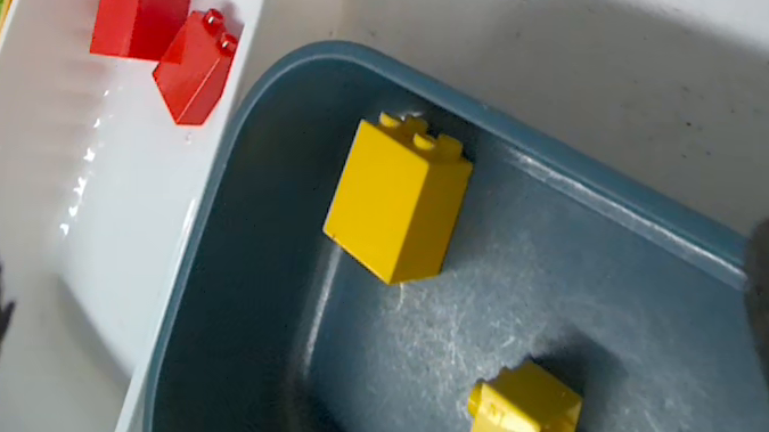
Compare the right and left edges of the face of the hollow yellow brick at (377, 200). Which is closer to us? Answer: right
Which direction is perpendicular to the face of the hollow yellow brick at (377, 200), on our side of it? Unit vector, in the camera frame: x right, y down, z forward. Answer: (-0.54, 0.06, -0.84)
